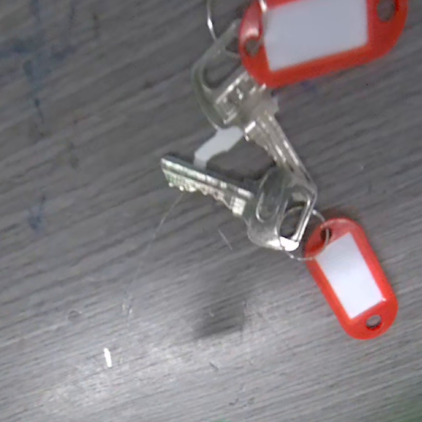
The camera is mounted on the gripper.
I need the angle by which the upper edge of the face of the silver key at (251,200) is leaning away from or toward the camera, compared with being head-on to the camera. toward by 10°
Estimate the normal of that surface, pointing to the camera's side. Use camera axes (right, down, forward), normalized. x=-0.08, y=0.19, z=-0.98
